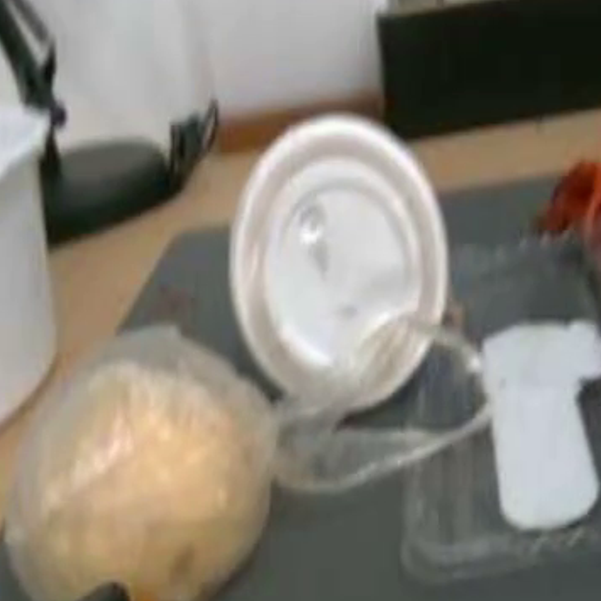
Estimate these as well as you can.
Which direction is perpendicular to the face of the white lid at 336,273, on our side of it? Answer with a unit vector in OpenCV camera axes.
[0.04, -0.04, -1.00]
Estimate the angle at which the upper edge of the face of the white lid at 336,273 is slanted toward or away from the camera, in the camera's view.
away by 3 degrees
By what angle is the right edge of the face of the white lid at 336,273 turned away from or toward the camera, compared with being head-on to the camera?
away by 5 degrees
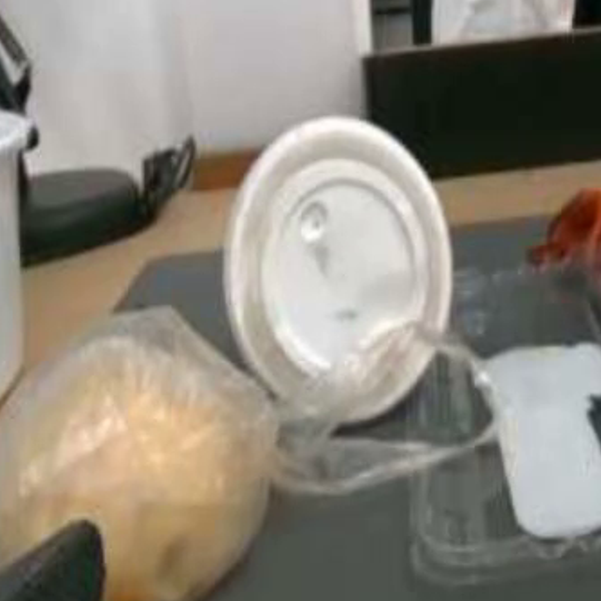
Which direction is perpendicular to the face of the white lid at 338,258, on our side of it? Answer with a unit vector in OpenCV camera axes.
[0.09, -0.11, -0.99]
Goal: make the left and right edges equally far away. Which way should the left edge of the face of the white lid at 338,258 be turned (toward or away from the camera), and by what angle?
turn it away from the camera by 8 degrees
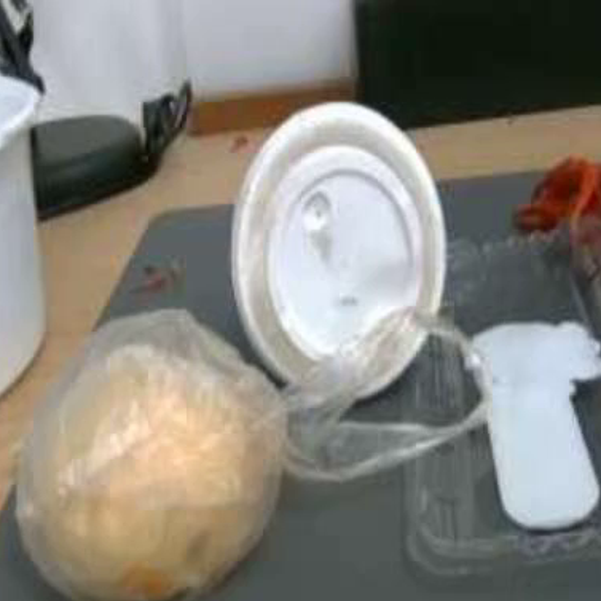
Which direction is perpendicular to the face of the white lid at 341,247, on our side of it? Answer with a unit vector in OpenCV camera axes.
[0.12, 0.02, -0.99]
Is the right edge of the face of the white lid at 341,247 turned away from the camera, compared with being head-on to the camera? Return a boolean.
true
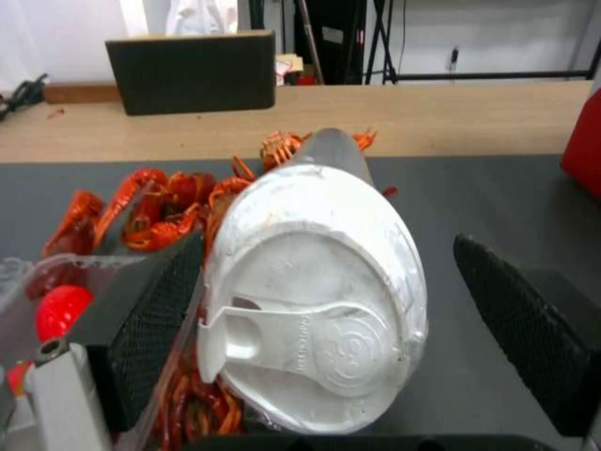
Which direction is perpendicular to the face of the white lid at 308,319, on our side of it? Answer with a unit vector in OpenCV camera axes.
[-0.13, 0.34, -0.93]
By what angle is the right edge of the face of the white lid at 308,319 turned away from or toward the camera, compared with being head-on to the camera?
toward by 8 degrees
